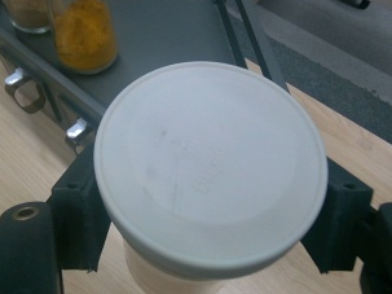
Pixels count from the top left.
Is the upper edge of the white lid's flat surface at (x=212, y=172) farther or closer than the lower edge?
farther
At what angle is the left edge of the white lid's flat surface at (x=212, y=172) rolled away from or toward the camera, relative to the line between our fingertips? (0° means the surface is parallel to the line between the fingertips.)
2° toward
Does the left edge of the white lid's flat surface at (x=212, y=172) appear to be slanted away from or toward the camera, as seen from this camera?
toward
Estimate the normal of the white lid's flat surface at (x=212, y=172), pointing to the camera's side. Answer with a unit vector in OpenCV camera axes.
x=0.12, y=-0.50, z=-0.86
